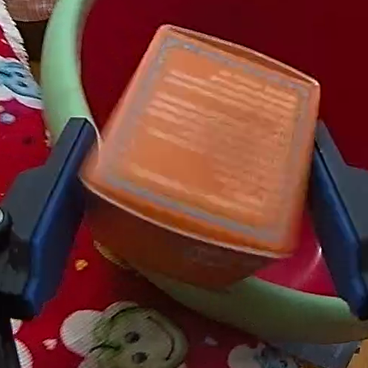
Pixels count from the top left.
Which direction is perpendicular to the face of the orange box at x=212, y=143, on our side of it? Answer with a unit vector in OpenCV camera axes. [0.07, -0.46, -0.89]
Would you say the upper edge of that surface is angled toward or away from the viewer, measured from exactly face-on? away from the viewer
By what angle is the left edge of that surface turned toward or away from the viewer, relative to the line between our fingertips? 5° toward the viewer
